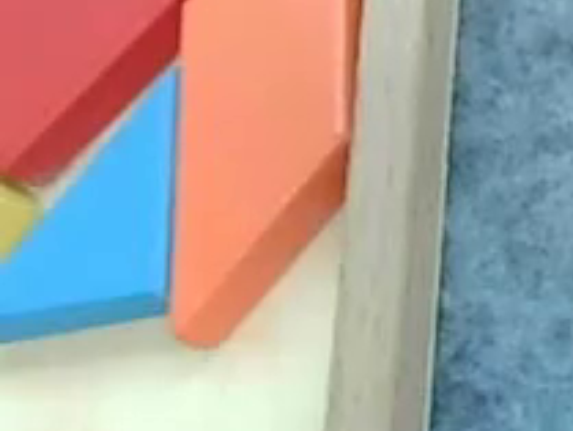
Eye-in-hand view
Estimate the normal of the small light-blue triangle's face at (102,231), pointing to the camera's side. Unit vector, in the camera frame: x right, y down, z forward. x=-0.59, y=-0.29, z=-0.75
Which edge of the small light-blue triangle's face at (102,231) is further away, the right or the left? The left edge
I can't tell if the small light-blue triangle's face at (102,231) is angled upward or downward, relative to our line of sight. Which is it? Upward
